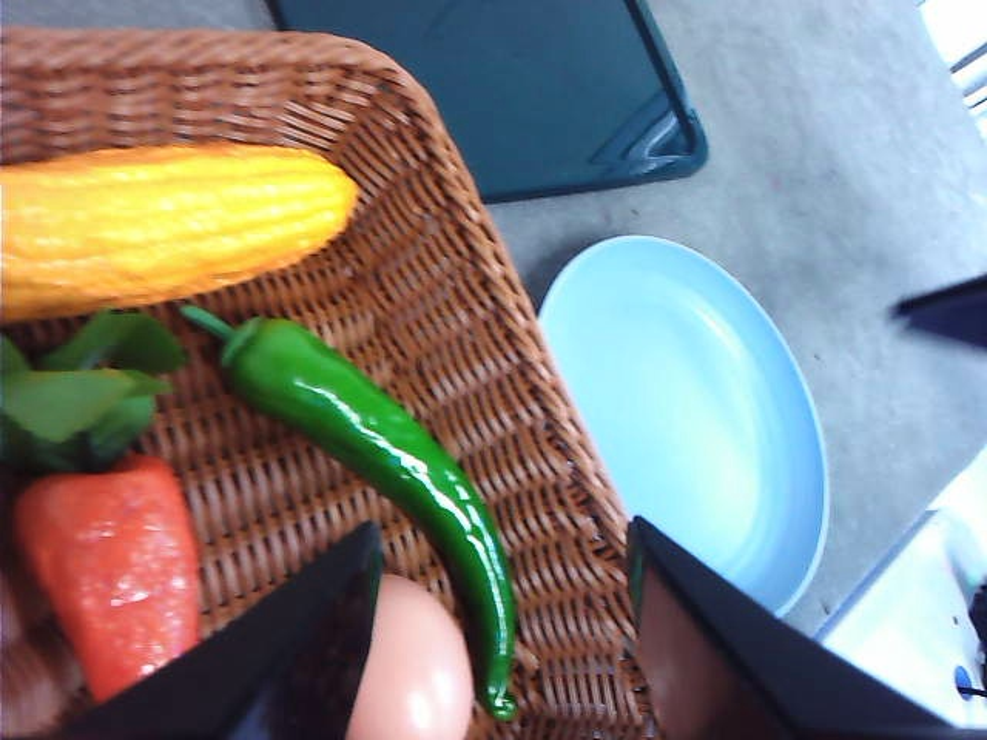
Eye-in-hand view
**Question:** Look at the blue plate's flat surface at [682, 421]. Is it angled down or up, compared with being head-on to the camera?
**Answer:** up

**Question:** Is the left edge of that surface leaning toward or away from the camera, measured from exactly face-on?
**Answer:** toward

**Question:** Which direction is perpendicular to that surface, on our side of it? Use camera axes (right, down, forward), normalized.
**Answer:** [0.51, -0.31, -0.80]

